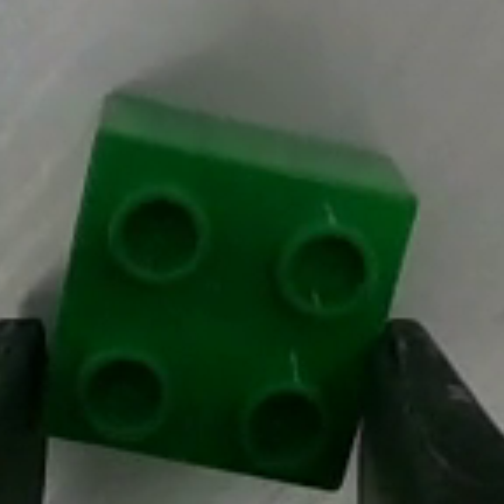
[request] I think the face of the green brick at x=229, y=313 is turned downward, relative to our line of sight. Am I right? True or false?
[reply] true
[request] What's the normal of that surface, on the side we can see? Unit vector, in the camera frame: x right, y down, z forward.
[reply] (0.05, 0.28, -0.96)
